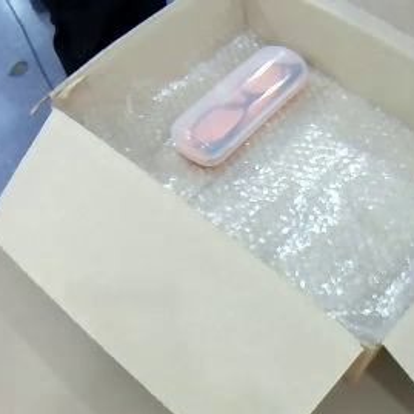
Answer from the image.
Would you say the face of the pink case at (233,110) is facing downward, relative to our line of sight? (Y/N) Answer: N
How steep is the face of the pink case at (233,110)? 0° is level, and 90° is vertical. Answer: 2°
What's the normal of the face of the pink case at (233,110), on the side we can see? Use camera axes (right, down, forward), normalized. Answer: [-0.12, -0.48, -0.87]
